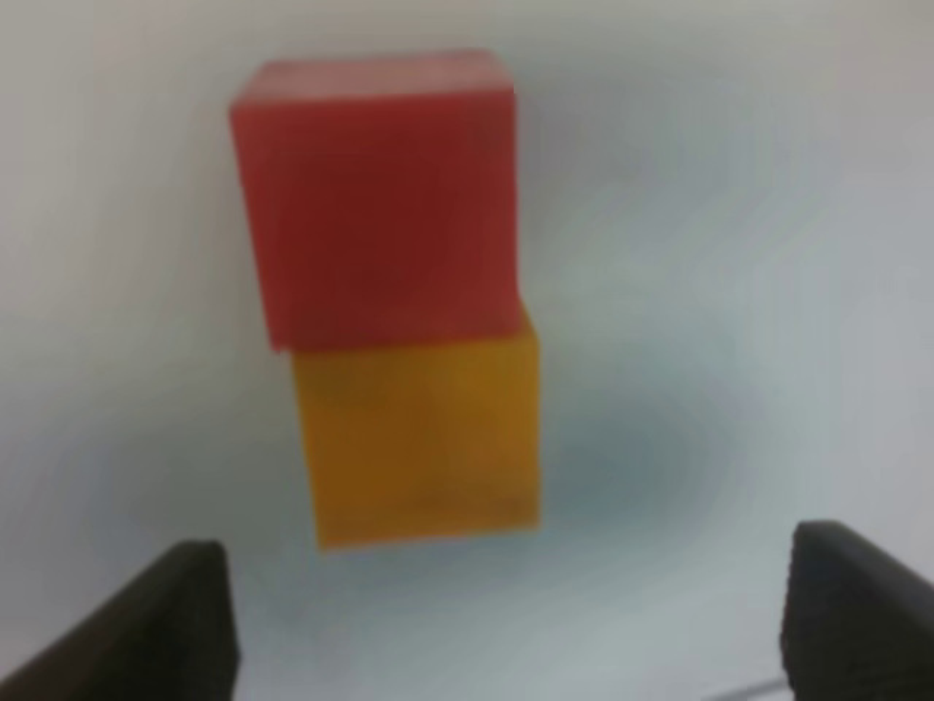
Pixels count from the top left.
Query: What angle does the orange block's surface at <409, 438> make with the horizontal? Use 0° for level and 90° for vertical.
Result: 2 degrees.
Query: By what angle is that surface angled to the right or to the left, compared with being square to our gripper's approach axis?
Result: 5 degrees right.
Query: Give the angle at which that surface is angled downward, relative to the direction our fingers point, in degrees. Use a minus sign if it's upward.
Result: 3
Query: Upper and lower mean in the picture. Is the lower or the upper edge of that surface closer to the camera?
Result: Upper.
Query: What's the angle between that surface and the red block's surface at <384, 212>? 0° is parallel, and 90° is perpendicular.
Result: 2 degrees.
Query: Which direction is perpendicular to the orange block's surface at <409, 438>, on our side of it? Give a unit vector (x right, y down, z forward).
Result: x=0.11, y=0.43, z=-0.90
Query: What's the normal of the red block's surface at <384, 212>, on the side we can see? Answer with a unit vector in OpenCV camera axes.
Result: x=0.09, y=0.46, z=-0.89
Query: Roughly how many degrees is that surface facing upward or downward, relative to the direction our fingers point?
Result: 5 degrees down.
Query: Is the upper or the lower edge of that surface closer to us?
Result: Upper.
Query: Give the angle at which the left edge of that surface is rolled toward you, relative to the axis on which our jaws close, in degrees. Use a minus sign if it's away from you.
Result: 4
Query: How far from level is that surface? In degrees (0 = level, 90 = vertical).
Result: 0 degrees.
